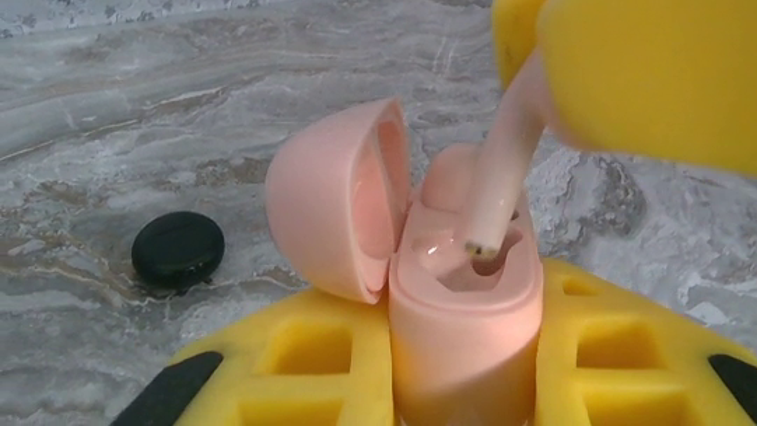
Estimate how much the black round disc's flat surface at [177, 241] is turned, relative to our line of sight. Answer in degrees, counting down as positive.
-37
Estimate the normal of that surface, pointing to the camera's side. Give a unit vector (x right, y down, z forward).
[0.21, -0.63, -0.74]
